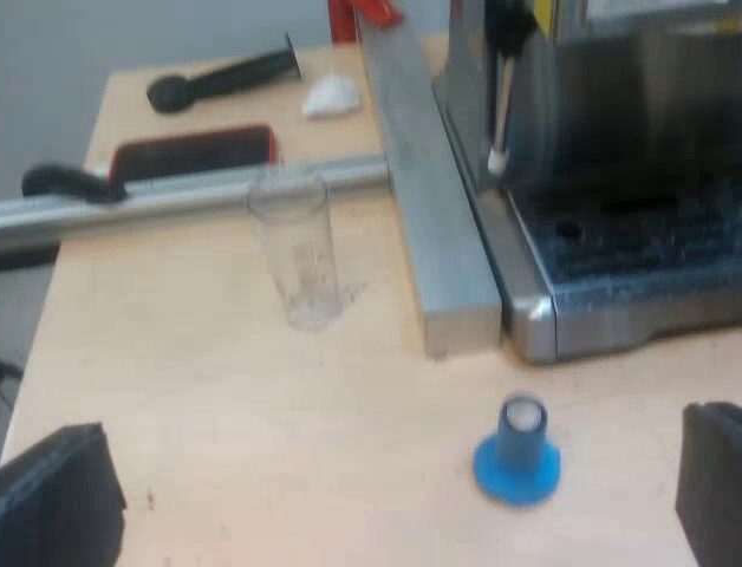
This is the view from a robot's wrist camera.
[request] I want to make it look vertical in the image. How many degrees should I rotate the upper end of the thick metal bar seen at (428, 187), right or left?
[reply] turn it 15° right
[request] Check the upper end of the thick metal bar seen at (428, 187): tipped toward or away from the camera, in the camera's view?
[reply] away
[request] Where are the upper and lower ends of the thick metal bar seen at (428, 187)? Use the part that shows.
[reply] (381, 10) and (472, 351)
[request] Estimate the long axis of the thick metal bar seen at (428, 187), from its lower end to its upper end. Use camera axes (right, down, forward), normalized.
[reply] (-0.11, -0.71, 0.70)
